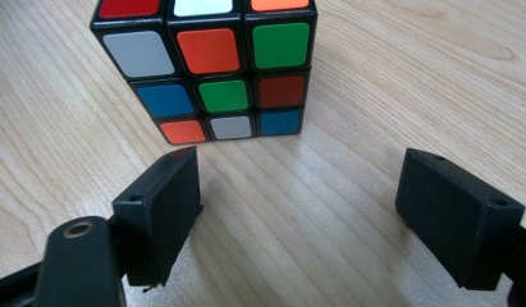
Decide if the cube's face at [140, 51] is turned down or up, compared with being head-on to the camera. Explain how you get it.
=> Normal (right, down, forward): x=0.05, y=0.86, z=-0.51
Result: Down
